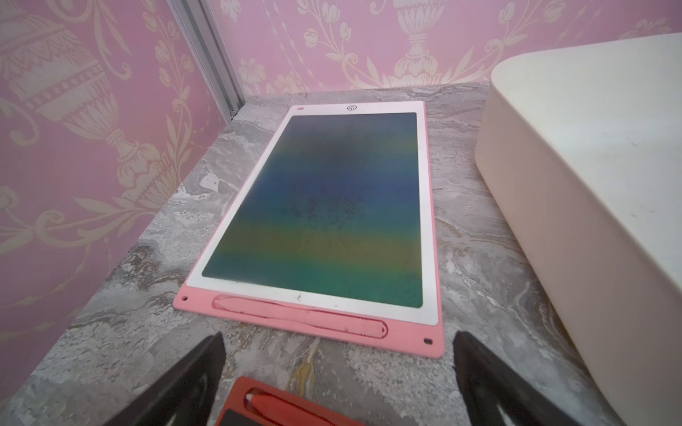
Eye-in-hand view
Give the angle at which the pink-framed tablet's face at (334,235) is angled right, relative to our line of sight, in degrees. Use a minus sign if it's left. -10
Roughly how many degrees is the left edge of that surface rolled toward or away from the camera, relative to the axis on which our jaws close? Away by 7 deg
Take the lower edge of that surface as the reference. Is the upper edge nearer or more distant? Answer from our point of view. More distant
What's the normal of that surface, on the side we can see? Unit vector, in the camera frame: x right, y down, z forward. [-0.12, -0.66, -0.74]
